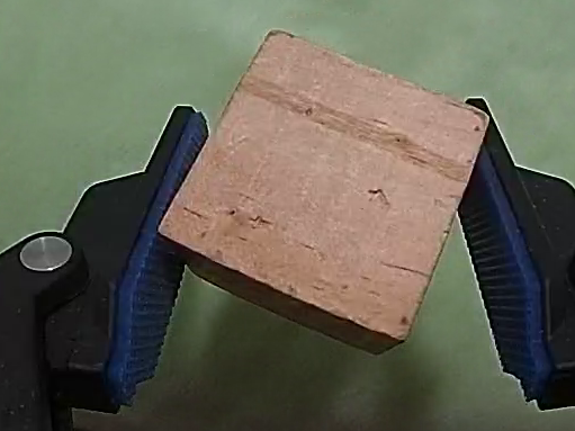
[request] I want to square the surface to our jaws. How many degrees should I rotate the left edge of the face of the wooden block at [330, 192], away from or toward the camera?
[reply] turn it away from the camera by 2 degrees
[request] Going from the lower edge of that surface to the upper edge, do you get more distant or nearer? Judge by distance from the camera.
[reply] more distant
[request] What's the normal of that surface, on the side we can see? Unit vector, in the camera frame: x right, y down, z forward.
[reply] x=0.00, y=-0.30, z=-0.95
